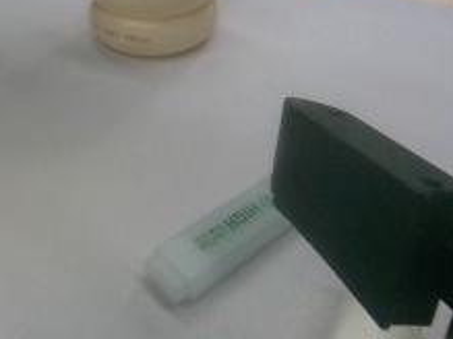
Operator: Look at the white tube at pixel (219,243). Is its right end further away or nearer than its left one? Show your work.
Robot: Ends: right (284,197); left (156,287)
Axis, left to right (right, down, forward): x=0.69, y=-0.46, z=0.56
Result: further away
